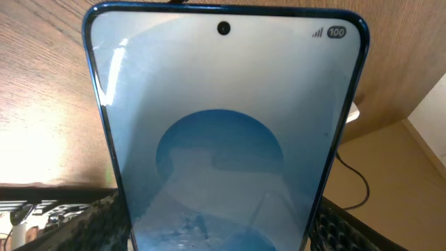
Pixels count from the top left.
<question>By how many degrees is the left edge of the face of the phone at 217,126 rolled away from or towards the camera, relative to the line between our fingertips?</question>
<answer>3° away</answer>
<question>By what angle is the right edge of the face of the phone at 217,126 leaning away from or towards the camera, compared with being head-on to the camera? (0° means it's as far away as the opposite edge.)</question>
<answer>5° towards</answer>
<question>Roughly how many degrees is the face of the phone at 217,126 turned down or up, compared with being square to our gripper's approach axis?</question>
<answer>0°</answer>
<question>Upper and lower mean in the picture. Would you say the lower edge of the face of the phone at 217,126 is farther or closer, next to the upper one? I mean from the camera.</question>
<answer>Farther</answer>
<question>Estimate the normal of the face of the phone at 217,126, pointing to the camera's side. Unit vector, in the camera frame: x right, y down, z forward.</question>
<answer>x=-0.05, y=0.44, z=-0.90</answer>
